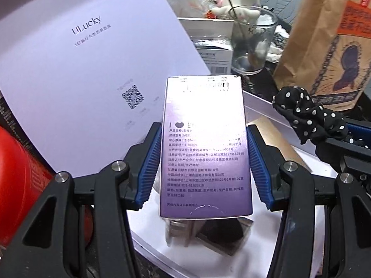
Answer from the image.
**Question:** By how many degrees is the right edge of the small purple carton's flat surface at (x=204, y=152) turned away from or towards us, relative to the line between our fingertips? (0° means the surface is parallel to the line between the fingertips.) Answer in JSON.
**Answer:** {"direction": "away", "degrees": 1}

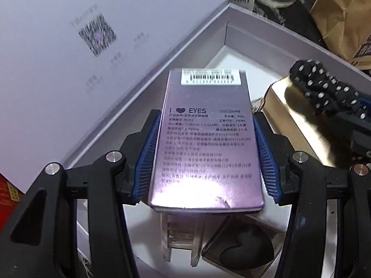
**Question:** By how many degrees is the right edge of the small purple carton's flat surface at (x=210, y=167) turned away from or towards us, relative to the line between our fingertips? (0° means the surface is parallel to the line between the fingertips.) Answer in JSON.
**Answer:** {"direction": "towards", "degrees": 5}

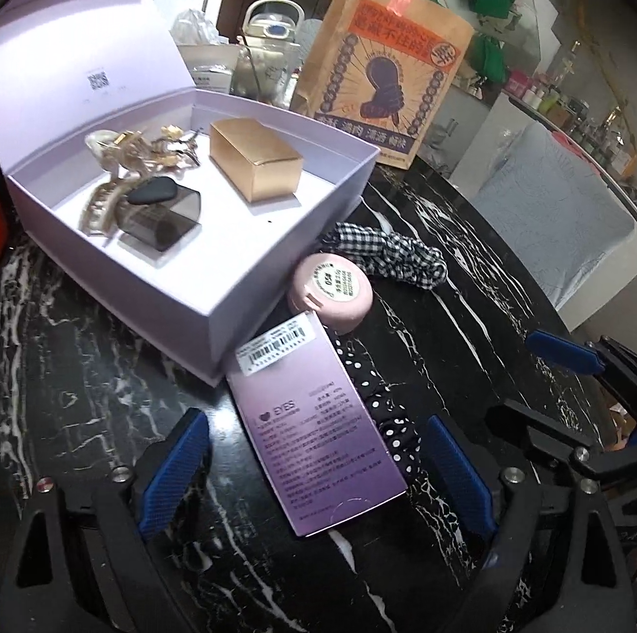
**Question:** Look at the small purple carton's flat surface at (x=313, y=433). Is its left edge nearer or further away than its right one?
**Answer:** Further away

